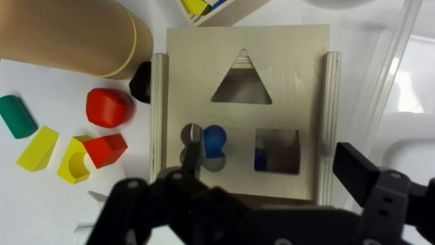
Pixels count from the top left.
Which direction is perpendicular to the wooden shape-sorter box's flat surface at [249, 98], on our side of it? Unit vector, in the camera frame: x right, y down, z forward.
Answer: (-0.16, 0.03, -0.99)
